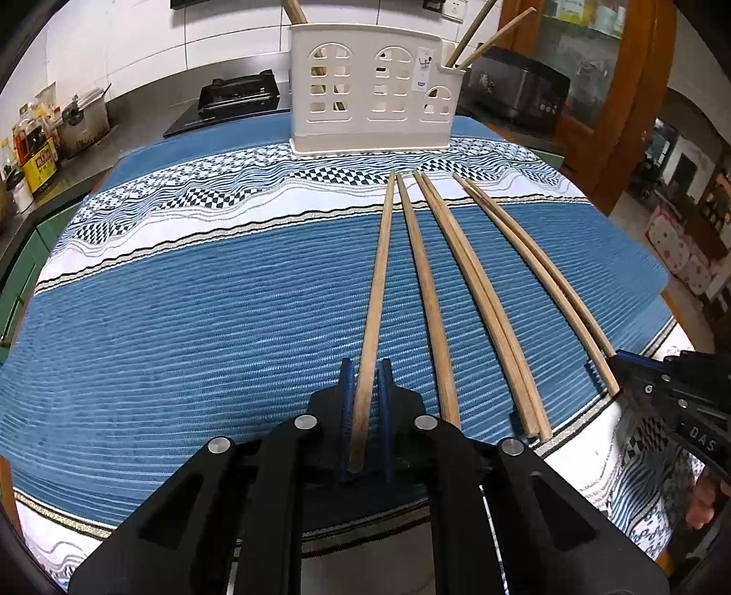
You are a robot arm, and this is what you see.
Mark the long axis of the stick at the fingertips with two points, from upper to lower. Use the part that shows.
(392, 171) and (353, 472)

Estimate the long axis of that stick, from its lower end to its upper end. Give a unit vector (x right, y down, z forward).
(0.12, -0.78, 0.62)

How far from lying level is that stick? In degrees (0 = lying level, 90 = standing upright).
0°.

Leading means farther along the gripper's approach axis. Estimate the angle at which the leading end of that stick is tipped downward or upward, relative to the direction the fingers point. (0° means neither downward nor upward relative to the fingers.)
Upward by 36°.

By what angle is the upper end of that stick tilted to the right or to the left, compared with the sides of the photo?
To the right by 7°.

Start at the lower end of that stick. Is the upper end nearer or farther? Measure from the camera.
Farther.

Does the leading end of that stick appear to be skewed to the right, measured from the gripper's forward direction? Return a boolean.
True

